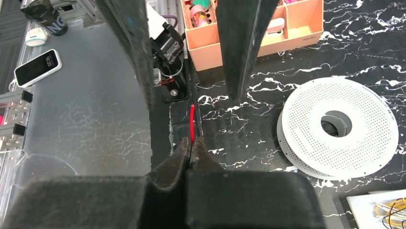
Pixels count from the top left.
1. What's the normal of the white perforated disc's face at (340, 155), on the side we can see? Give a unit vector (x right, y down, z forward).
x=-0.17, y=-0.36, z=-0.92
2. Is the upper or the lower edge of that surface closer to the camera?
the lower edge
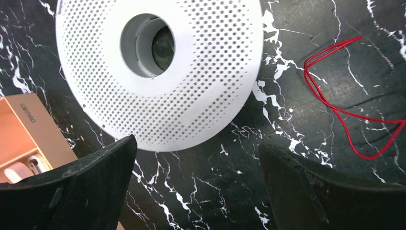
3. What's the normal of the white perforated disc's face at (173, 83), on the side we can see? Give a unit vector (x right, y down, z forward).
x=-0.25, y=0.24, z=-0.94
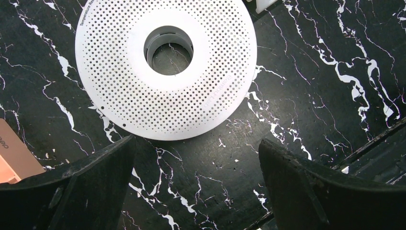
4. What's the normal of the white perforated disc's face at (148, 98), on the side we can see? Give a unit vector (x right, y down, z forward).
x=0.10, y=0.03, z=-0.99
